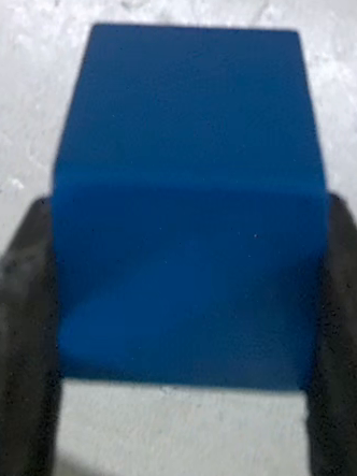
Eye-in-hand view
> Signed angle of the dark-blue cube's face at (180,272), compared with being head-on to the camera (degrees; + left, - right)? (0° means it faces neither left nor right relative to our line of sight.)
3
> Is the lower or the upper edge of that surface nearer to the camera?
The upper edge.
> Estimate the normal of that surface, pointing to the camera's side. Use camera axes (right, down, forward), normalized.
x=-0.04, y=0.66, z=-0.75
